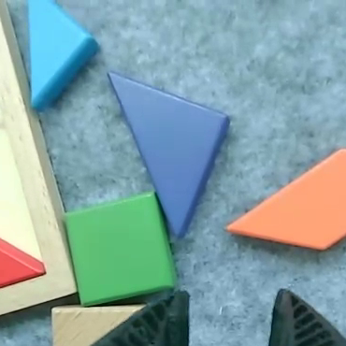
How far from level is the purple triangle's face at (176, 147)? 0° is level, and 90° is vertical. 2°
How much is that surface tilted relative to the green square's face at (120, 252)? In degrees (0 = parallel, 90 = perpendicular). 1°
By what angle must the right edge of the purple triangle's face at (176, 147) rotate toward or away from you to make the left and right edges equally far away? turn it 12° away from me
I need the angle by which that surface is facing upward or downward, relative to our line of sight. 12° upward
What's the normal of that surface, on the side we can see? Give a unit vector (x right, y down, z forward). (-0.22, -0.14, -0.97)
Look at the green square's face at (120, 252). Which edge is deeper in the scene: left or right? the left edge
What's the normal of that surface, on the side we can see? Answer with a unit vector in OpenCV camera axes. (-0.23, -0.15, -0.96)
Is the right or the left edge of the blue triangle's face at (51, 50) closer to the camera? the right edge
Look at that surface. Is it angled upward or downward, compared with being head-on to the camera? upward
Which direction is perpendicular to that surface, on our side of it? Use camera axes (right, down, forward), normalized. (-0.22, -0.13, -0.97)
